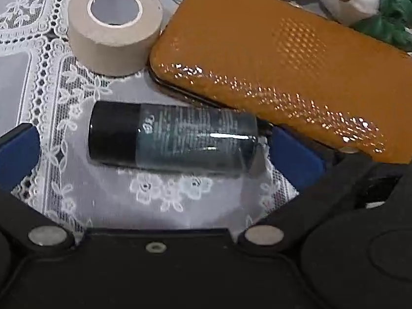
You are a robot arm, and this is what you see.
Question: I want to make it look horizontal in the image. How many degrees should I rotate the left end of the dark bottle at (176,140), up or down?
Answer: turn it down by 4°

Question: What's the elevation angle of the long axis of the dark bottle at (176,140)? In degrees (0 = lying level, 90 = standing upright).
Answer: 5°

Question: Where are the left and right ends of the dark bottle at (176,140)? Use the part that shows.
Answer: (87,131) and (265,145)

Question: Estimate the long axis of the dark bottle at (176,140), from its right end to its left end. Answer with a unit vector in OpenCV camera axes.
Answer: (-0.99, -0.07, -0.11)

